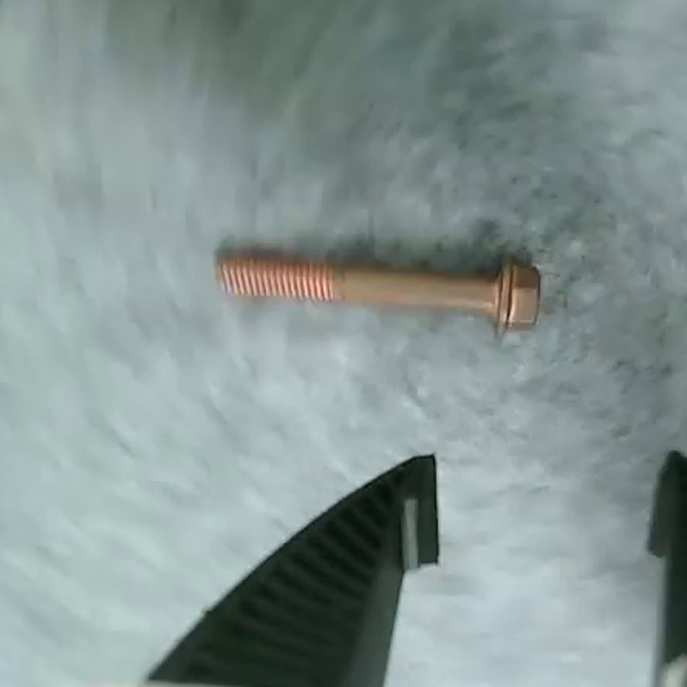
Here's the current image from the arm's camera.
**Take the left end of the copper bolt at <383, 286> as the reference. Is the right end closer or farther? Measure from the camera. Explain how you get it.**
Ends: right <538, 302>; left <216, 269>
Axis, left to right (right, down, forward): [0.97, 0.10, -0.21]
Result: Closer.

